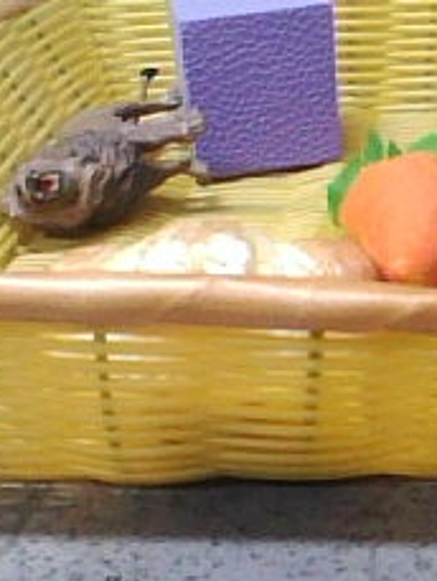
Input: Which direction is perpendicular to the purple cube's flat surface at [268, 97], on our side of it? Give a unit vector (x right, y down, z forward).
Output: (0.16, 0.41, -0.90)
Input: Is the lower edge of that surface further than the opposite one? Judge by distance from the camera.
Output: yes
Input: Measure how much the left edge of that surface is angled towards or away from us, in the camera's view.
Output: 12 degrees towards
